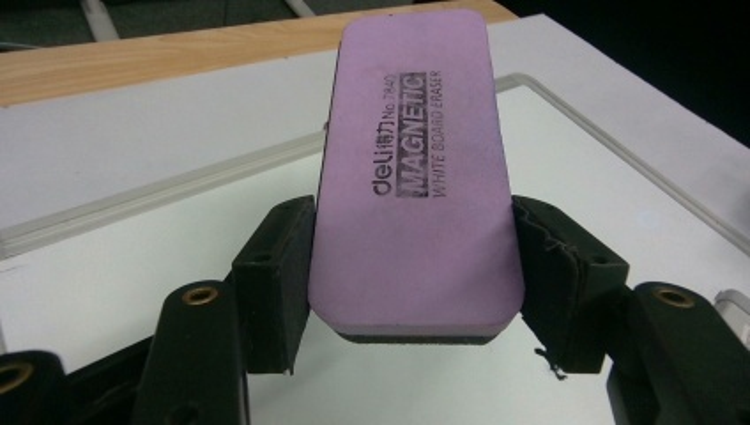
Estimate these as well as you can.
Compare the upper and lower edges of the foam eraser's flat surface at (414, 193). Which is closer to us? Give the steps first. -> Normal (right, down, forward): [-0.07, -0.44, -0.90]
Result: Lower.
